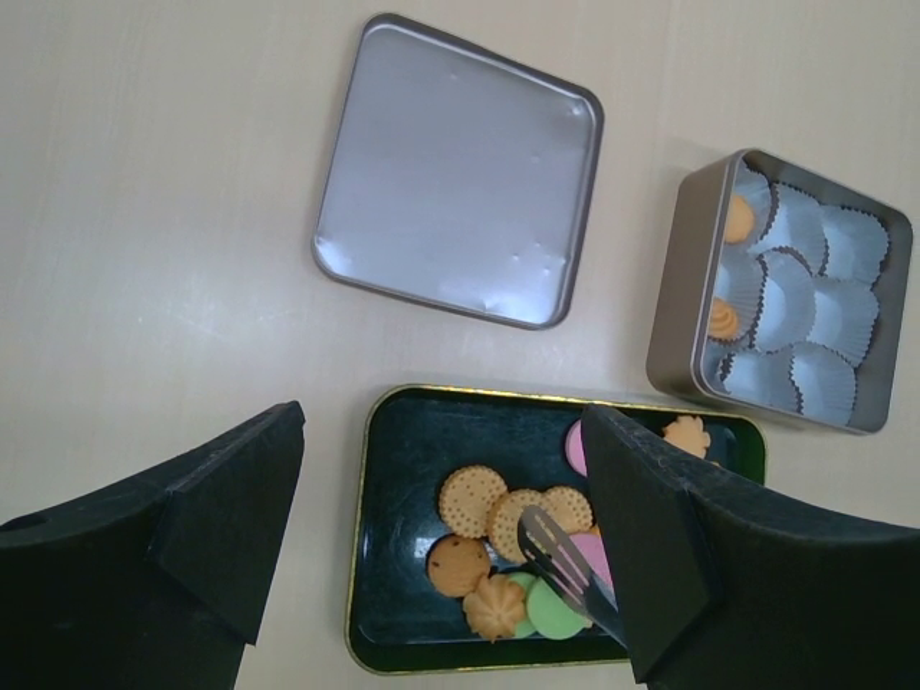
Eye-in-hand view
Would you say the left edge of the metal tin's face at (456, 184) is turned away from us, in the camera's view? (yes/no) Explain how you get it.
Normal (right, down, forward): (0.29, -0.05, -0.96)
Result: no
